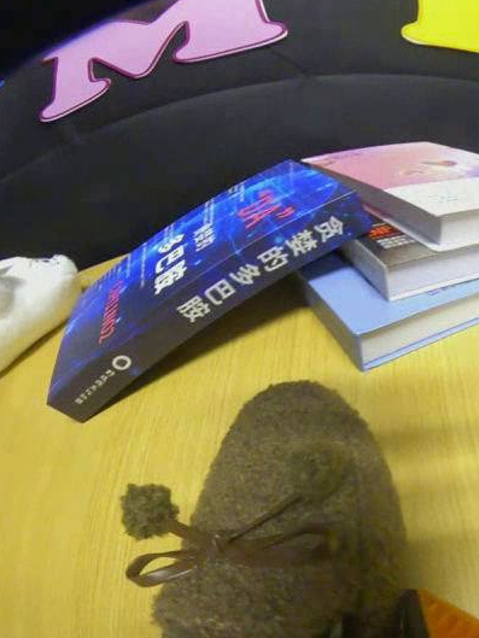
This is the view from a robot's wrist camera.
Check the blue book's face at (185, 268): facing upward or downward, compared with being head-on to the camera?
up
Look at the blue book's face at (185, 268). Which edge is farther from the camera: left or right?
left
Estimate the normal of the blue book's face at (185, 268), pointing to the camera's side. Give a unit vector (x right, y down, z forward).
(-0.56, -0.62, -0.55)
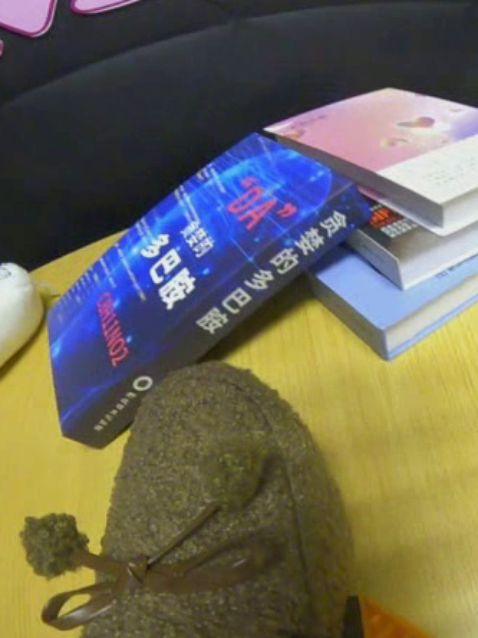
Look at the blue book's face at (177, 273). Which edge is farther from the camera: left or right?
left
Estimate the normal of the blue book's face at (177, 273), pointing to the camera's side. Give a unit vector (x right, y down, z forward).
(-0.57, -0.49, -0.66)
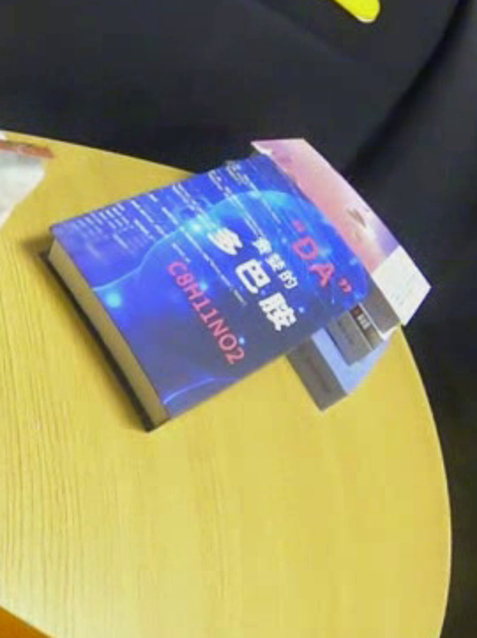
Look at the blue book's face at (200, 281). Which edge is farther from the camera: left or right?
right
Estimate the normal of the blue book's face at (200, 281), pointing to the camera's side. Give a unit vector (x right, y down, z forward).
(0.47, -0.46, -0.75)
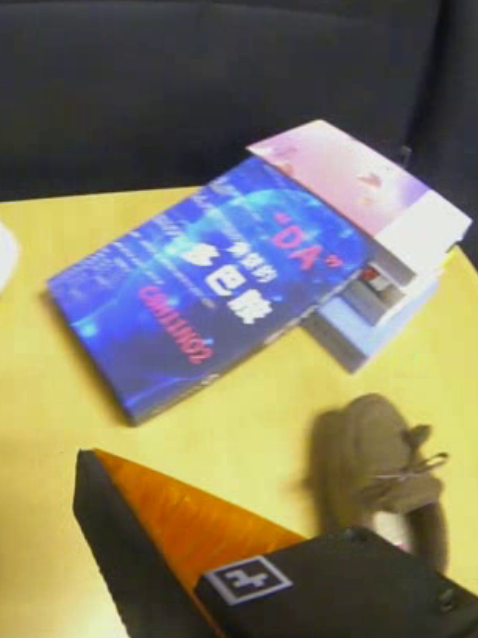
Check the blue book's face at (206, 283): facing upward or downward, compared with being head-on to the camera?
up
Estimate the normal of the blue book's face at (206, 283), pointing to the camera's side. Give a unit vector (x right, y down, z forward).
(0.04, -0.47, -0.88)
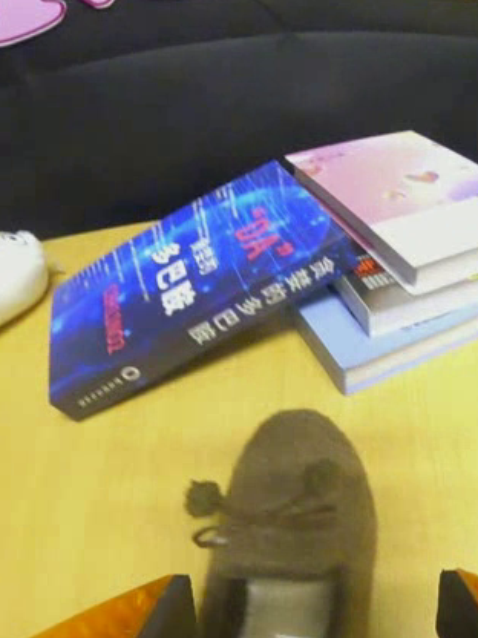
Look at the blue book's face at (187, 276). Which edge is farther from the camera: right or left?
left
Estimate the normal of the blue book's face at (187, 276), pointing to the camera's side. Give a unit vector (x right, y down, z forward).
(-0.45, -0.60, -0.66)
